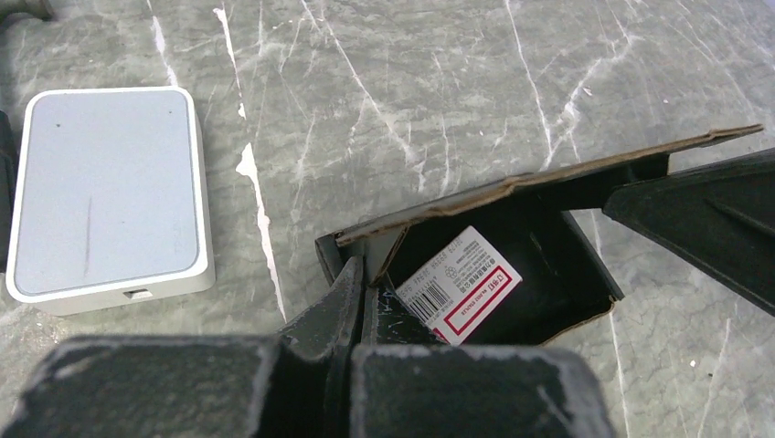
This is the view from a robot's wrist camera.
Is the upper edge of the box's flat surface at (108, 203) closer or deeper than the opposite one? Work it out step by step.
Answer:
Normal (right, down, forward): (0.23, -0.44, -0.87)
Result: deeper
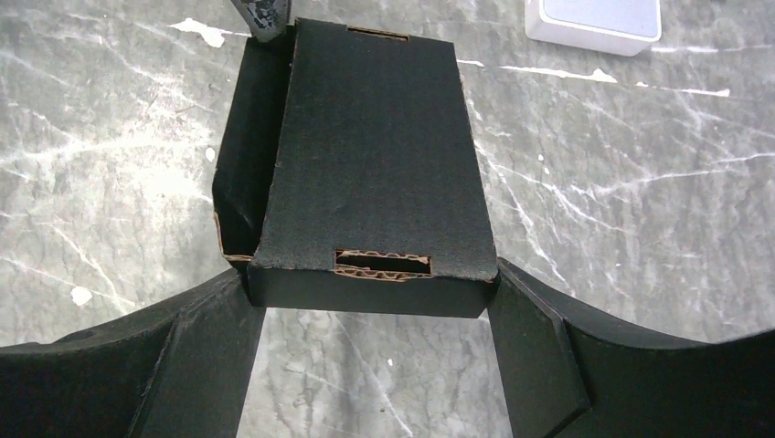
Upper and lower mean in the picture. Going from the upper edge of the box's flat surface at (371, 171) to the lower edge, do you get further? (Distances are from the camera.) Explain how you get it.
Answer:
Normal (right, down, forward): (0.18, -0.56, -0.81)
Result: no
